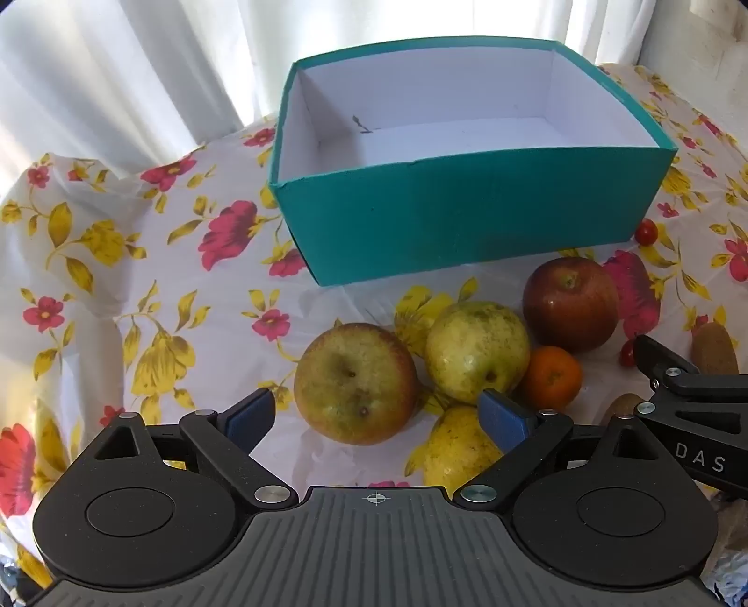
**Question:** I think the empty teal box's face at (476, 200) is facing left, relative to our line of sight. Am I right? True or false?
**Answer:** False

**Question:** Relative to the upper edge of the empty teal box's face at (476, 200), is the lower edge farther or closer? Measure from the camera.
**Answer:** Farther

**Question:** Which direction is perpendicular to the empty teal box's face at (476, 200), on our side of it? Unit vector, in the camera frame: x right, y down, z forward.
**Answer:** x=0.11, y=0.87, z=-0.49

